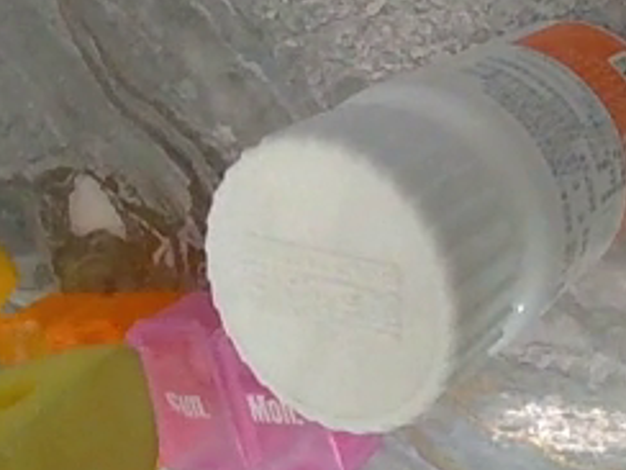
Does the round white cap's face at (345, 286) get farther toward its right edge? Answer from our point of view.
No.
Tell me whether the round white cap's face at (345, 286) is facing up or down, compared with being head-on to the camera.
Down.
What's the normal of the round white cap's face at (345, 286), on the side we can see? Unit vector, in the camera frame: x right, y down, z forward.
[-0.62, 0.35, -0.71]
